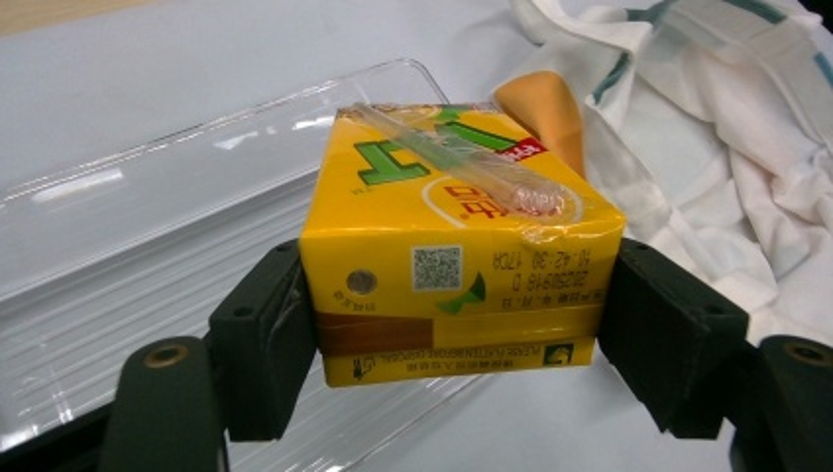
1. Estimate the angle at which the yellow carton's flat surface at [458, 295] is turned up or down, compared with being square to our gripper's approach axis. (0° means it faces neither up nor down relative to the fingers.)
down by 5 degrees
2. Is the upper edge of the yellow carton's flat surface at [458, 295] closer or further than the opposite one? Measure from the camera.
closer
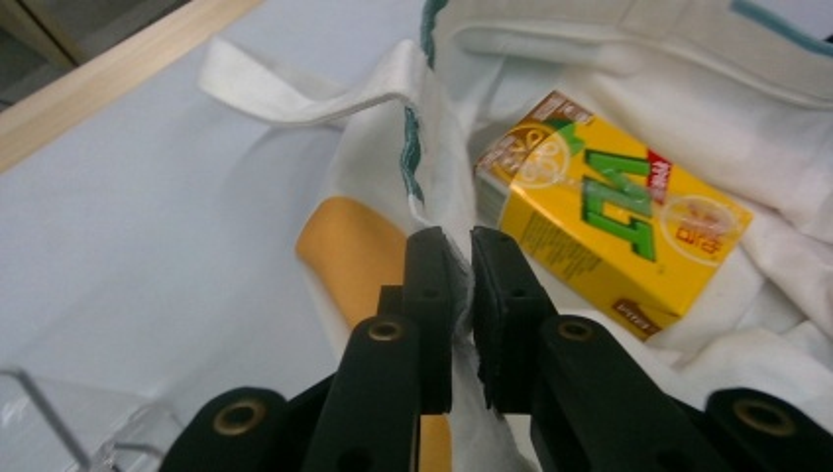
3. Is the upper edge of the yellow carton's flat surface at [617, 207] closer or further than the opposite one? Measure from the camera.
further
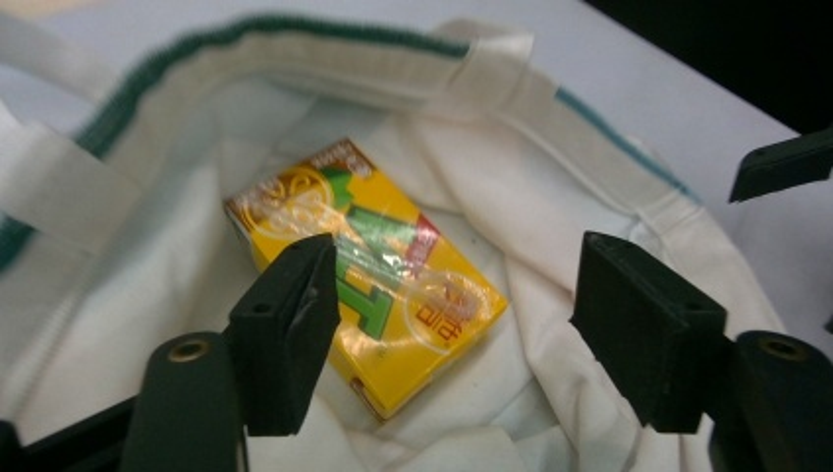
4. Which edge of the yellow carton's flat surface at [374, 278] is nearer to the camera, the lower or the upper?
lower
